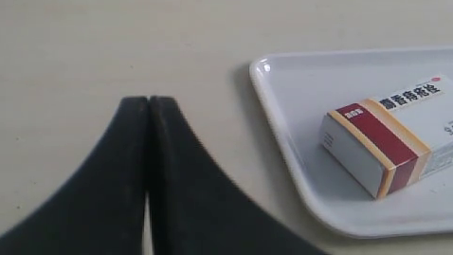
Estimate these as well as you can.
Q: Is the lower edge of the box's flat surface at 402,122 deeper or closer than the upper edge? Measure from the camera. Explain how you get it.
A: Normal (right, down, forward): [0.14, -0.70, -0.70]
Result: Closer.
